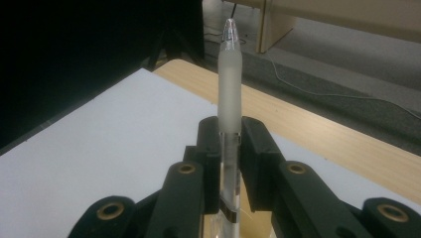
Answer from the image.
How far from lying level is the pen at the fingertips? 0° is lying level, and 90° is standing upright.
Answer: 42 degrees
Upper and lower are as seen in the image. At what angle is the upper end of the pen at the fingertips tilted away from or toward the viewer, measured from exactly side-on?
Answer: 2 degrees toward the viewer
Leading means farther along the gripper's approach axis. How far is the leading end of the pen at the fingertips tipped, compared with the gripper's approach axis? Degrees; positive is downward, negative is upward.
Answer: -73
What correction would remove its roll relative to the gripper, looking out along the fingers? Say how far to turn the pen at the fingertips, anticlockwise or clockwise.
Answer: turn it 1 degree clockwise
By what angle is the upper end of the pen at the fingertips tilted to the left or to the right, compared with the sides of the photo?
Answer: 1 degree to the left
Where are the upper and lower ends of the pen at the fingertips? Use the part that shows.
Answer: (x=229, y=19) and (x=231, y=237)
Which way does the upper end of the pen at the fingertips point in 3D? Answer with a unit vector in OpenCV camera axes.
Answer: x=-0.01, y=-1.00, z=0.01
